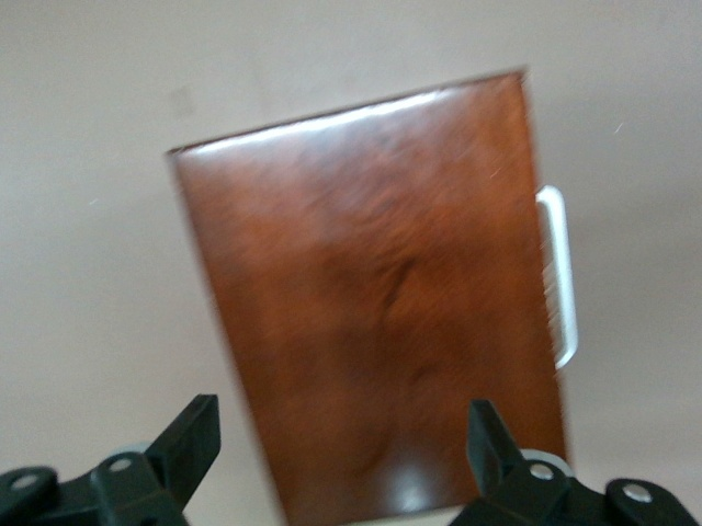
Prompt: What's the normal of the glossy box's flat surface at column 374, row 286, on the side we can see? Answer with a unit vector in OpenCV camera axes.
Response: (-0.05, 0.22, -0.97)

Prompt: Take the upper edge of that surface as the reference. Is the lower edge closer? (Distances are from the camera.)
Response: no

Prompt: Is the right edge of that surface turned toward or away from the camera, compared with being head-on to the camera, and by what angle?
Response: 0 degrees

